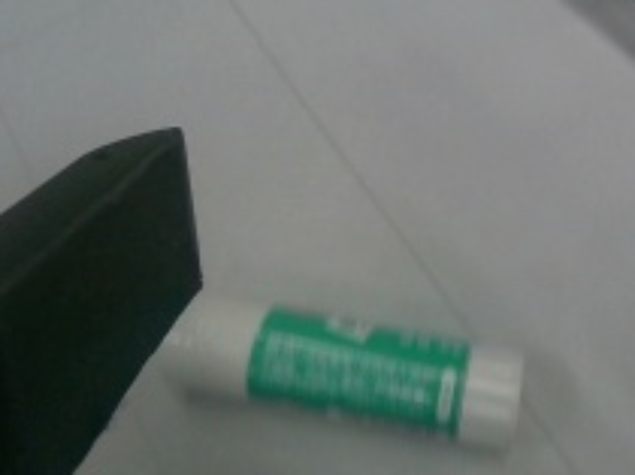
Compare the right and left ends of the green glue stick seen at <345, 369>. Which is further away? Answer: left
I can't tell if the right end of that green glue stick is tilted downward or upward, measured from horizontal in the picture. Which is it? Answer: down
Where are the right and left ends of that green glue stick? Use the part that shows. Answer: <518, 400> and <164, 336>
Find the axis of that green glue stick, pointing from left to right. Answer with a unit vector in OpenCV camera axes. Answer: [0.95, 0.17, -0.28]
